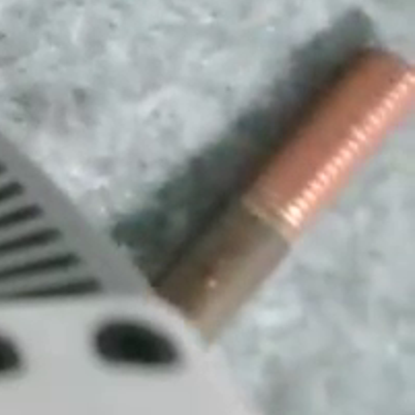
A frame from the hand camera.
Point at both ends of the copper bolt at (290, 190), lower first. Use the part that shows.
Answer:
(186, 319) and (397, 57)
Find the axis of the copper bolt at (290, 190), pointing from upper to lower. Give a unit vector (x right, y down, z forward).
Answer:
(-0.62, 0.78, -0.11)
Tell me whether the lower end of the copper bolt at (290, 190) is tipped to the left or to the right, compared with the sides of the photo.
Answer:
left
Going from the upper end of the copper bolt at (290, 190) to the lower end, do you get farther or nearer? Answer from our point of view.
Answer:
nearer
